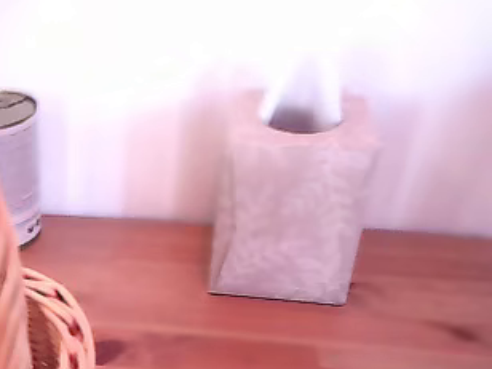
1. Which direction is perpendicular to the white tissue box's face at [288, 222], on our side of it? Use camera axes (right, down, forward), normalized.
[-0.01, 0.39, -0.92]
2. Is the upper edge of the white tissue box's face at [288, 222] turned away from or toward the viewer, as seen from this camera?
toward
